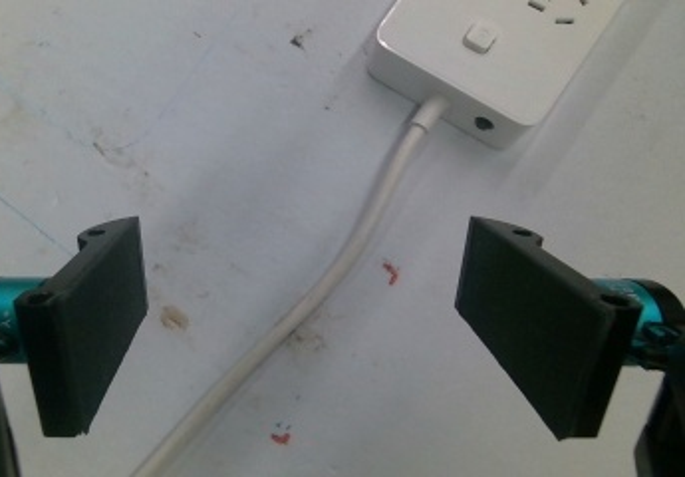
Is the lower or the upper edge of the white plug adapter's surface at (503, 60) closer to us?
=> lower
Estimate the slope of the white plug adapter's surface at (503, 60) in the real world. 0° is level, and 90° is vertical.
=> 1°
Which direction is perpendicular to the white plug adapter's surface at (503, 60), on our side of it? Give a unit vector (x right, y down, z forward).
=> (0.07, -0.16, -0.98)
